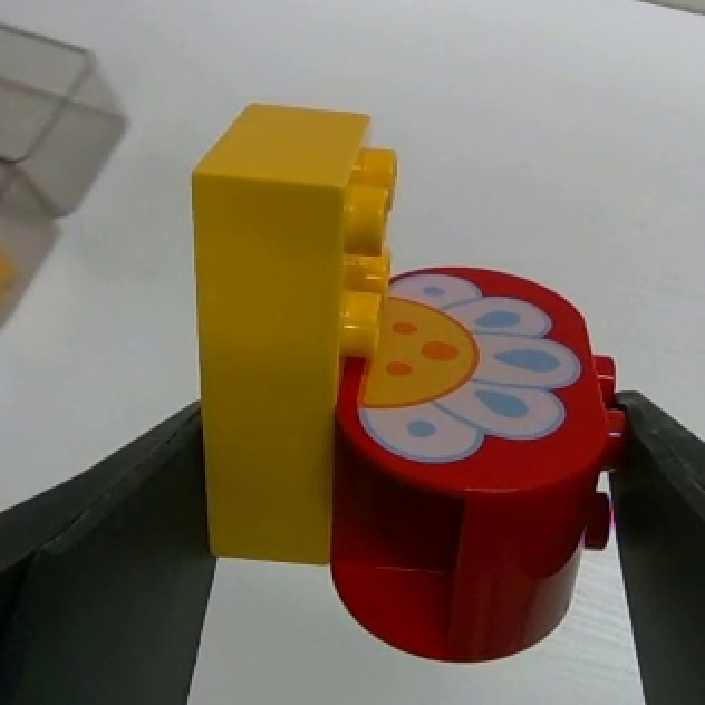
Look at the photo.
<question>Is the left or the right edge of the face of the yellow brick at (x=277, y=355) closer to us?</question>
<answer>the right edge</answer>
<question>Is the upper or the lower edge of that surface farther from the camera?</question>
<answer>the lower edge</answer>
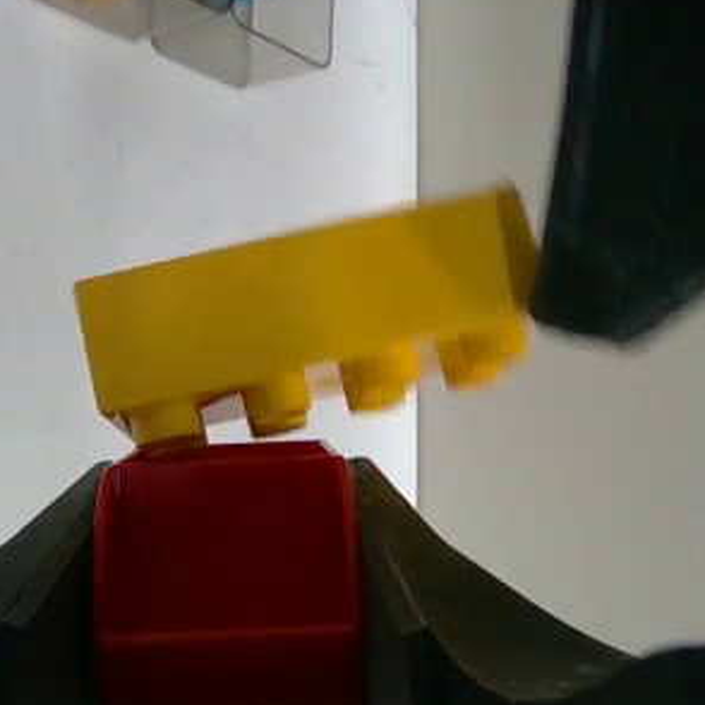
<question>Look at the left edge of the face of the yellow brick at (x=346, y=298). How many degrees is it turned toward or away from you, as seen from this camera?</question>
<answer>6° toward me</answer>
